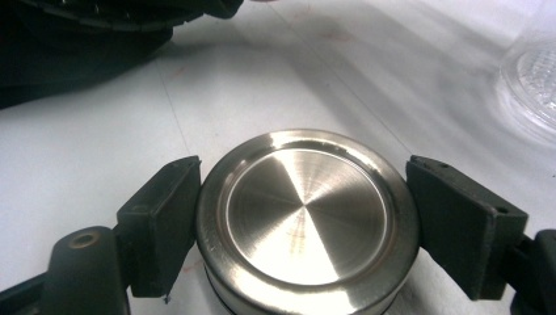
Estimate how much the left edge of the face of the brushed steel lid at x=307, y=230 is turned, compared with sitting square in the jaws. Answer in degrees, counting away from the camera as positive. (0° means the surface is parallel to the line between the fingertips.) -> 1
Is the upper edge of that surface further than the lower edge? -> Yes
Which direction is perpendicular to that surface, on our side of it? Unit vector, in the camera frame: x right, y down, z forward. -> x=-0.01, y=-0.63, z=-0.78
